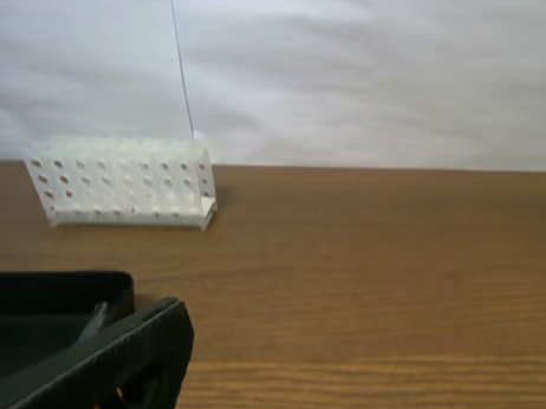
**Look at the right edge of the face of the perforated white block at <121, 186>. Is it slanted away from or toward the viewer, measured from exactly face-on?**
toward the viewer

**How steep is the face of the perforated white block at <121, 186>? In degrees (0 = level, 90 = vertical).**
90 deg

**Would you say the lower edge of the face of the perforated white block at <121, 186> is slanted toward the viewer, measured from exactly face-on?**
no

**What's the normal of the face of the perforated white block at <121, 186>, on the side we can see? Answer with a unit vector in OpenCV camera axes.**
(-0.17, 0.48, -0.86)

